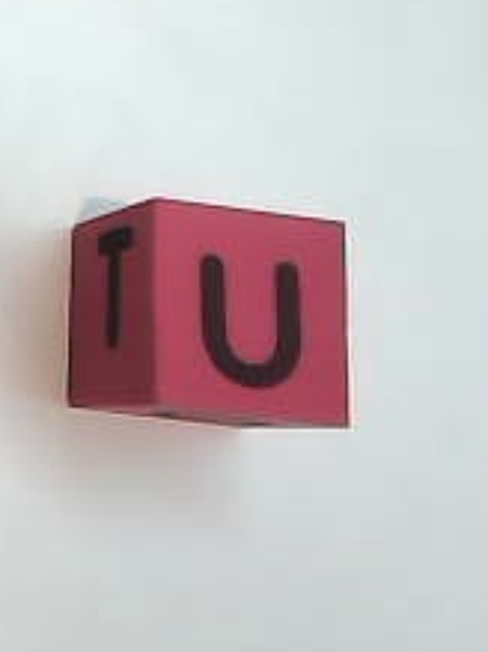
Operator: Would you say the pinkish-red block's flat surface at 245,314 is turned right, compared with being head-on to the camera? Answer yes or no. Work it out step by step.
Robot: Normal (right, down, forward): (0.50, -0.10, -0.86)
Result: yes
